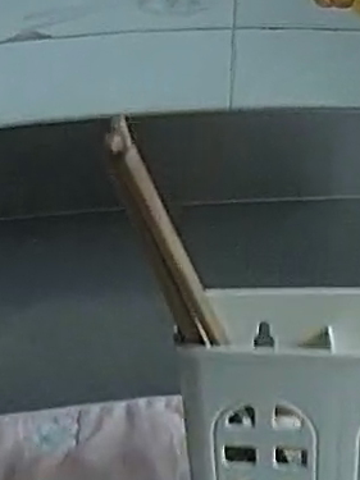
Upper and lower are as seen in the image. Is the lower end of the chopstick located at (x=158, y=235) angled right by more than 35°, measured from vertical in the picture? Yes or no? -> No
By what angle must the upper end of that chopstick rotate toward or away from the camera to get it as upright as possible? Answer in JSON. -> {"turn": "away", "degrees": 12}
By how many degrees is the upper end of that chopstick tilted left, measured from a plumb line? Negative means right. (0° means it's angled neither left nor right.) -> 19
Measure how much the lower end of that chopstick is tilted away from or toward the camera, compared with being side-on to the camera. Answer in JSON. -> {"direction": "away", "degrees": 30}
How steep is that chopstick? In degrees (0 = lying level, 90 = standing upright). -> 67°
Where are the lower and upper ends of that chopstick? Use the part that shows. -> (x=211, y=350) and (x=107, y=121)
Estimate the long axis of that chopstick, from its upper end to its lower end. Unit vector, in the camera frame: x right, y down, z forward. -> (0.35, 0.79, 0.51)
